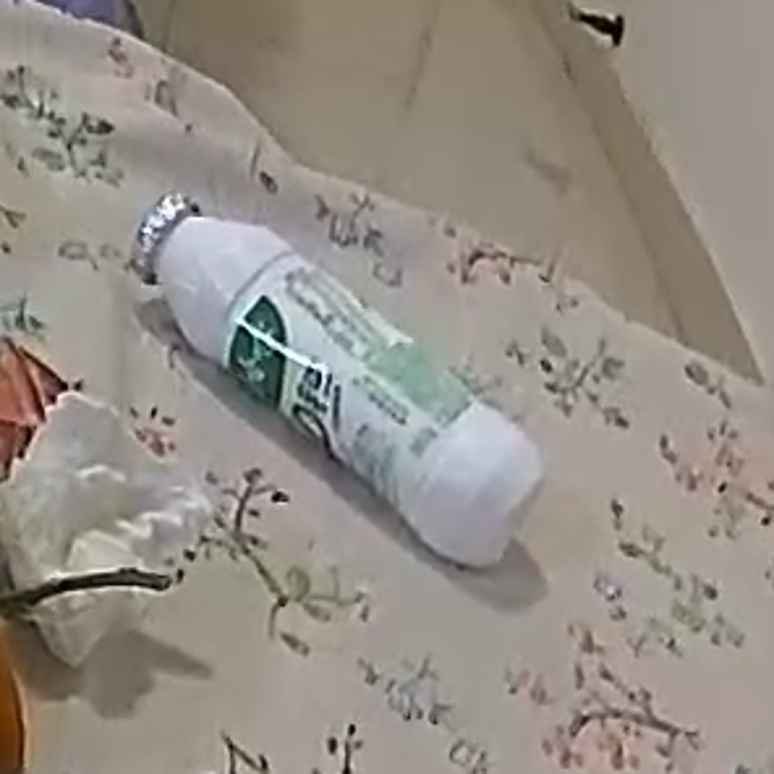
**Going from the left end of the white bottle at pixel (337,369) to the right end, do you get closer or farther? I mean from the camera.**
closer

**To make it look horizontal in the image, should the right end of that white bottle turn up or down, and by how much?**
turn it 39 degrees up

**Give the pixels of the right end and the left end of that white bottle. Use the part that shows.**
(522,532) and (141,219)

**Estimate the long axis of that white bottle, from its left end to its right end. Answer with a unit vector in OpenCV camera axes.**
x=0.78, y=0.58, z=-0.24

